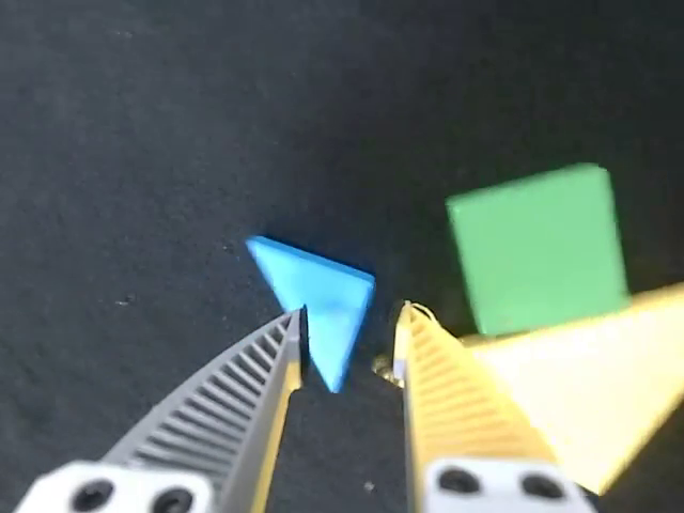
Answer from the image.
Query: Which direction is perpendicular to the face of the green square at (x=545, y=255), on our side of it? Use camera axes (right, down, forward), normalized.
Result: x=-0.12, y=0.29, z=-0.95
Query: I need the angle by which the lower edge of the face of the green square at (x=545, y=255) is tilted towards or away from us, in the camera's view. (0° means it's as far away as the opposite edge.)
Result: 17° away from us.
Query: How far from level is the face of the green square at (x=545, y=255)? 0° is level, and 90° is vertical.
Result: 0°.
